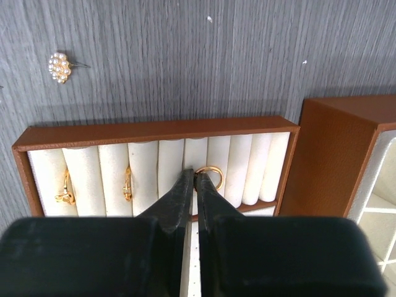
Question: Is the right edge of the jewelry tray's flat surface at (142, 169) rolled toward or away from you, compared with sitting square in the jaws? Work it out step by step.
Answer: Normal (right, down, forward): x=0.32, y=0.42, z=-0.85
Line between the fingertips: x=1.00, y=0.01, z=0.00
Result: Away.

